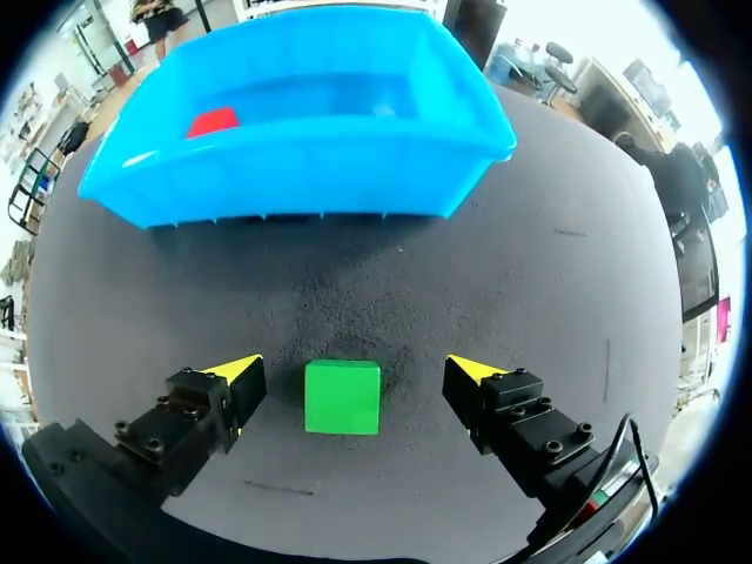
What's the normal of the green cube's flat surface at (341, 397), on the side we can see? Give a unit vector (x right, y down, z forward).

[0.15, -0.20, -0.97]

